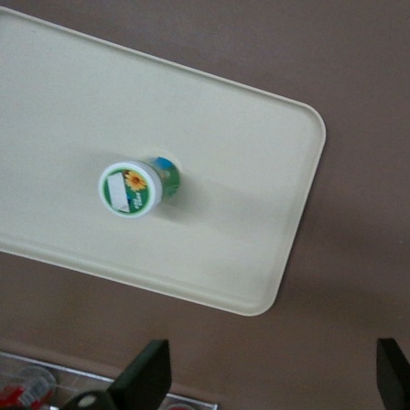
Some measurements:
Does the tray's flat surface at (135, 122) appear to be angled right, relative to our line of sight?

No

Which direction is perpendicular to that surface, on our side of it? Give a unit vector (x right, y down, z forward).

[-0.23, 0.22, -0.95]

